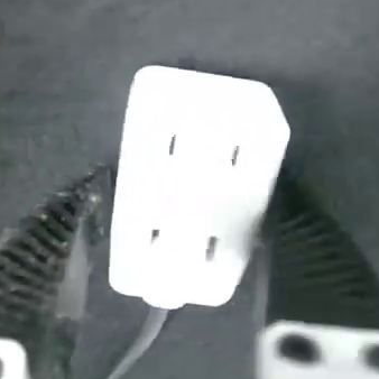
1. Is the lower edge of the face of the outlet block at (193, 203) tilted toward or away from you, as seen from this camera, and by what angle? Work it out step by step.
Normal (right, down, forward): x=0.02, y=0.57, z=-0.82
Result: Away from me by 37 degrees
